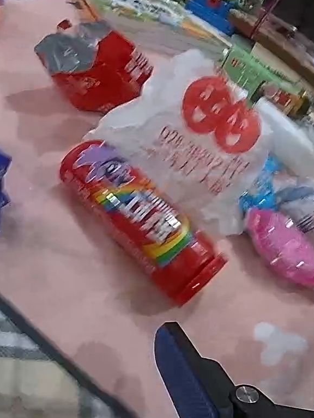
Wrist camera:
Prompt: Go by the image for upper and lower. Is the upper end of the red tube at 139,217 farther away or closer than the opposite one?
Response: farther away

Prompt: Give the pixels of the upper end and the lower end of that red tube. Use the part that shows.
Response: 73,147 and 200,289

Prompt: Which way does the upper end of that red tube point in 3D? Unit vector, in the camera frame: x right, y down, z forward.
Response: x=-0.66, y=-0.71, z=0.23

